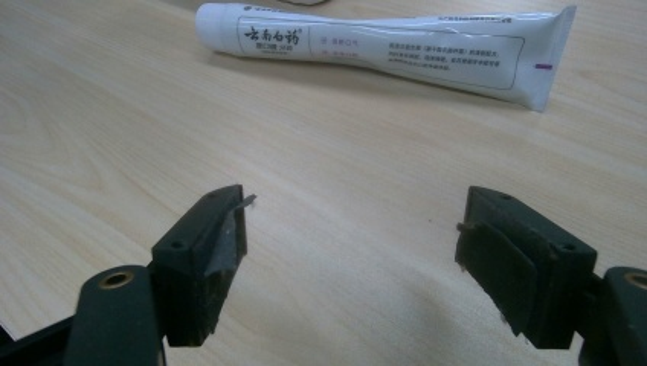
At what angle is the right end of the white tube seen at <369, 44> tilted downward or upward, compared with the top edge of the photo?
6° downward
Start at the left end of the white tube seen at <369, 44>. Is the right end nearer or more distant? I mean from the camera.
nearer
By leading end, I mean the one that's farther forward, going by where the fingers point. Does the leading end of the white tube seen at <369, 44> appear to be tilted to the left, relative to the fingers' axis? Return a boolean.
true
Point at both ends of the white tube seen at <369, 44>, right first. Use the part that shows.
<559, 64> and <196, 27>
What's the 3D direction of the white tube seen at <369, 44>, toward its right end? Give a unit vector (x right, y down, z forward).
(0.96, 0.19, -0.22)
